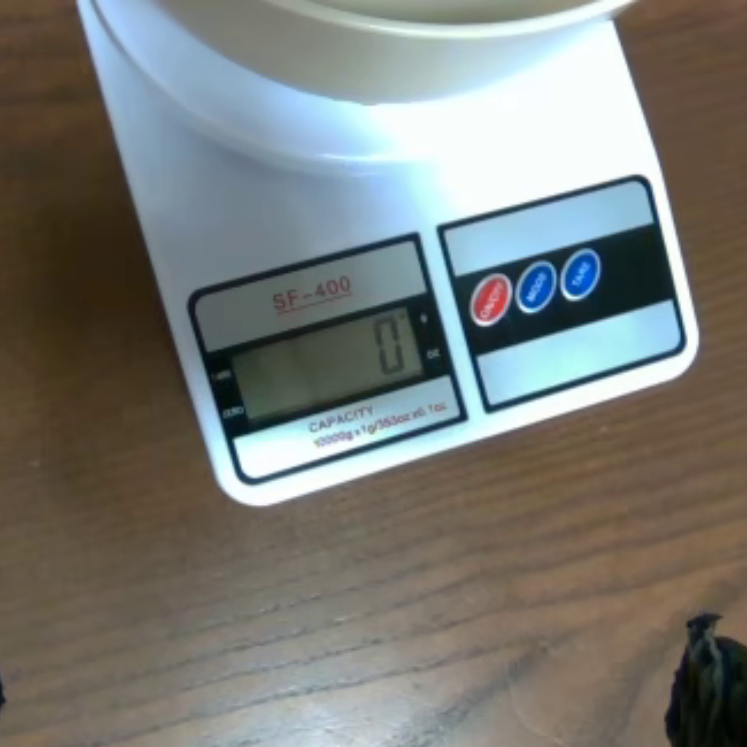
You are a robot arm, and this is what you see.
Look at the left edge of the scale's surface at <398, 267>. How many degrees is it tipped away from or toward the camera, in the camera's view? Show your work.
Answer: Normal (right, down, forward): x=0.20, y=-0.04, z=-0.98
Result: Toward by 13°.
